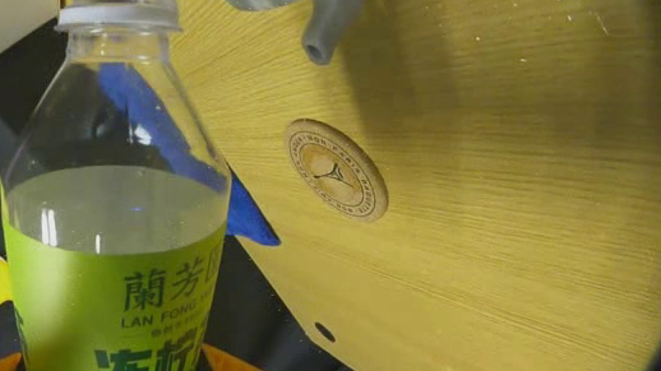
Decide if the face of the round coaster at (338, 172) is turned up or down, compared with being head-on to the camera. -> Down
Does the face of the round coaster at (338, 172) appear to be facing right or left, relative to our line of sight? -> Left
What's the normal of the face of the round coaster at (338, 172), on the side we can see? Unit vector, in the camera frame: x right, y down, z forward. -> (-0.62, 0.63, -0.47)
